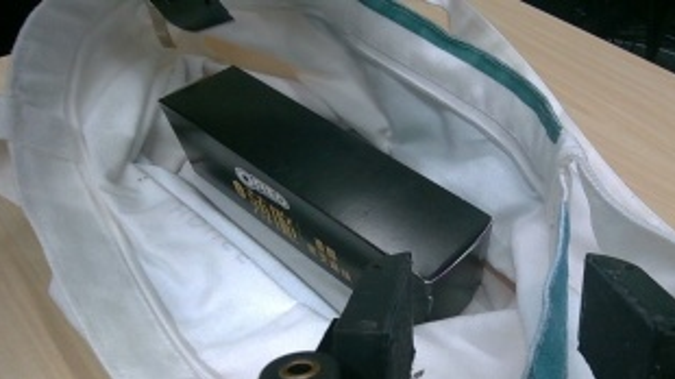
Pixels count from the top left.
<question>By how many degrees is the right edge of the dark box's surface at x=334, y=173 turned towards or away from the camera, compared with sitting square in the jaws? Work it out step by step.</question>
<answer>Normal (right, down, forward): [-0.12, -0.71, -0.70]
Line between the fingertips: [0.97, -0.01, -0.24]
Result: away by 3°</answer>
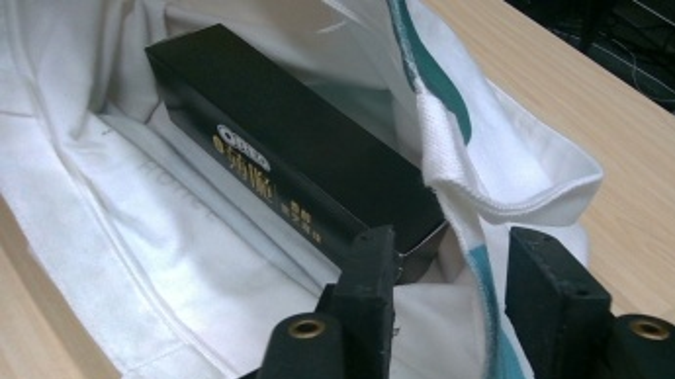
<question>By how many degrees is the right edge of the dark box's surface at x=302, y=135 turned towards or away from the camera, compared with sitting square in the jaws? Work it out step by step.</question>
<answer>Normal (right, down, forward): [0.04, -0.63, -0.77]
Line between the fingertips: [0.99, 0.00, -0.17]
Result: away by 10°</answer>
